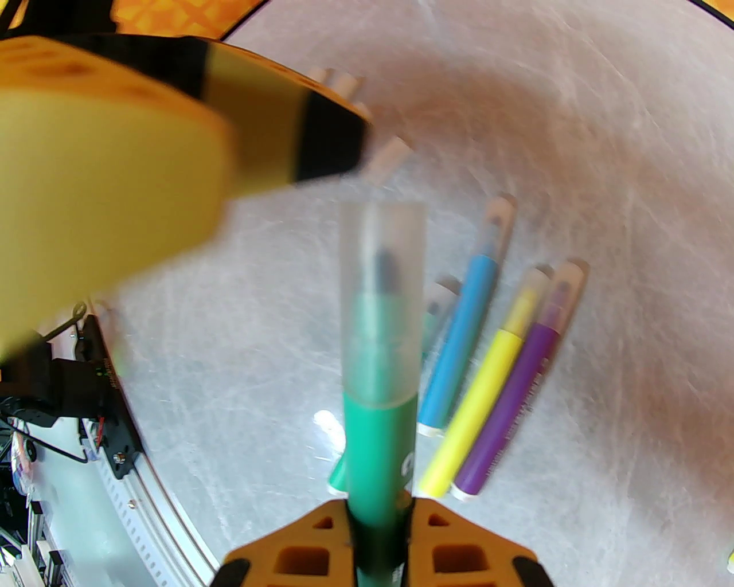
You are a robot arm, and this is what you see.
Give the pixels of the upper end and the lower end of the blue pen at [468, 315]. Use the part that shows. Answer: [505, 194] and [424, 435]
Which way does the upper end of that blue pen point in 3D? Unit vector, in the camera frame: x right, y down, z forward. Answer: [0.36, -0.91, 0.21]
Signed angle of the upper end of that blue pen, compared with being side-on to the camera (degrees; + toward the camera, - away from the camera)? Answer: -16
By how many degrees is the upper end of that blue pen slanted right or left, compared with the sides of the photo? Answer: right by 18 deg
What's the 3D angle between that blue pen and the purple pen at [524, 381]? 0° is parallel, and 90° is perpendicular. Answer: 8 deg
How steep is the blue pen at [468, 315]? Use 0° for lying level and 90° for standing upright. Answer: 6 deg
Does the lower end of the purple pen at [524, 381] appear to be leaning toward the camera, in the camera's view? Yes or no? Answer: yes
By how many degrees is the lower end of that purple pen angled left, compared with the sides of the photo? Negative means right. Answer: 26
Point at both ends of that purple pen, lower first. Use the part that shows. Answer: [458, 498] and [575, 258]
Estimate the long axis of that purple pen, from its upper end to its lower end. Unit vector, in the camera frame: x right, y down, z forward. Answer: [-0.49, 0.86, -0.15]
